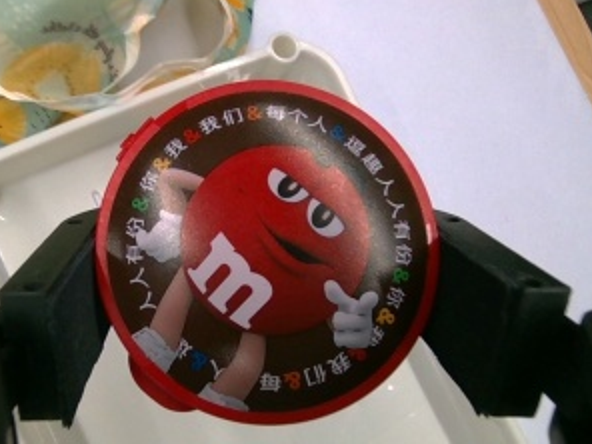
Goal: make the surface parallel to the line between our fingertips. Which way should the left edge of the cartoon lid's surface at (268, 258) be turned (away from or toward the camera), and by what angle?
0 degrees
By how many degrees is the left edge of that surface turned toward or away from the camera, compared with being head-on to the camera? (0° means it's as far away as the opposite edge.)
toward the camera by 7 degrees
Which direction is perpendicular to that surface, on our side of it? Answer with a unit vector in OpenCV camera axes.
(0.18, 0.00, -0.98)
